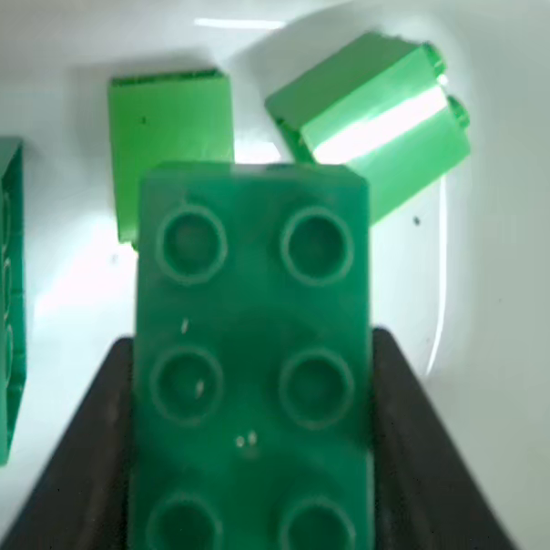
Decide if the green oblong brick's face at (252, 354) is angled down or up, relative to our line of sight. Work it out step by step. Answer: Normal (right, down, forward): (0.01, 0.27, -0.96)
Result: down
